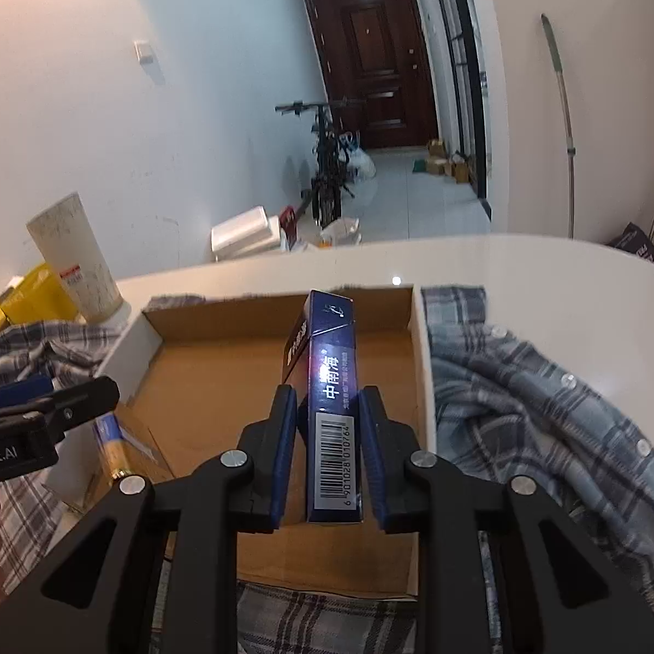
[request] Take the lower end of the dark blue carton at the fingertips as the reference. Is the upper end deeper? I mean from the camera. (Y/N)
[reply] Y
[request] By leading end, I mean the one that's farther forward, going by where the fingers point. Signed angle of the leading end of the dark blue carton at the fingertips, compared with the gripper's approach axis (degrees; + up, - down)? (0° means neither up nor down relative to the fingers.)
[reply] 33
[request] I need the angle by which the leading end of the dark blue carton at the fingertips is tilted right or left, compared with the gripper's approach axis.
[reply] Left by 2 degrees
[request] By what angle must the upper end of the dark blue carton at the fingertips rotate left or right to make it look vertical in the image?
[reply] Turn it right by 3 degrees
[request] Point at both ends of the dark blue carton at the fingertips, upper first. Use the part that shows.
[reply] (323, 290) and (335, 523)
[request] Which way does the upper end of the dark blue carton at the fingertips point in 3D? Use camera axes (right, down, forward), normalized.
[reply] [-0.04, -0.78, 0.63]
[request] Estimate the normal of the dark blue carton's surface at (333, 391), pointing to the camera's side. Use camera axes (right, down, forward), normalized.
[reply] [0.31, -0.59, -0.75]
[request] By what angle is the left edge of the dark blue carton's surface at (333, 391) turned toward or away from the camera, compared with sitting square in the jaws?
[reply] Toward the camera by 17 degrees
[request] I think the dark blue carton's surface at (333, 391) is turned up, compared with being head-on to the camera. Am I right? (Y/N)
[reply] Y
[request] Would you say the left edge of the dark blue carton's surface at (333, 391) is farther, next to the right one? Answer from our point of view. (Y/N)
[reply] N
